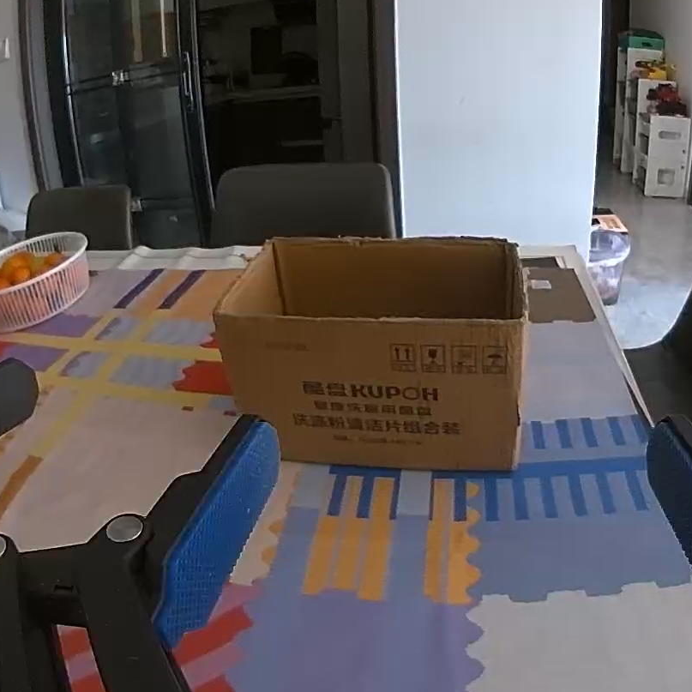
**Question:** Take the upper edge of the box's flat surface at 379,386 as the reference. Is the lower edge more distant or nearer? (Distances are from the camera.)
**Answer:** more distant

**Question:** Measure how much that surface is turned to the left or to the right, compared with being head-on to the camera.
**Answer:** to the left by 12°

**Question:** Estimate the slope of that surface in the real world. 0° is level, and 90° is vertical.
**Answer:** 89°

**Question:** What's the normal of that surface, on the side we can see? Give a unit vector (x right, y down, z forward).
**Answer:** [-0.22, 0.57, -0.79]

